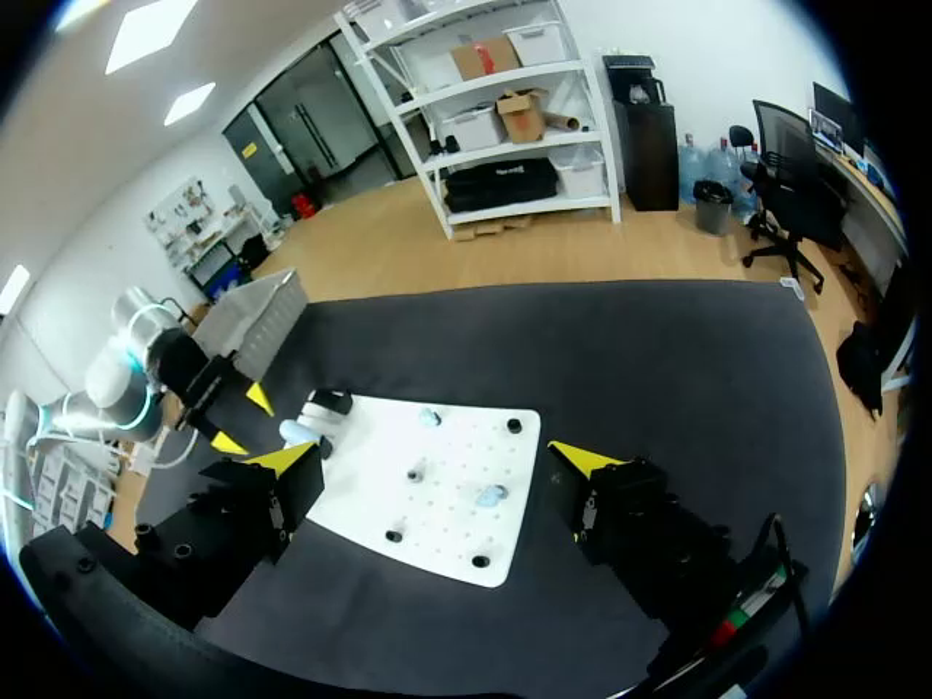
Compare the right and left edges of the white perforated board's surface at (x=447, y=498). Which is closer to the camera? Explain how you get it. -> Normal (right, down, forward): x=-0.30, y=-0.61, z=-0.73
Result: The right edge.
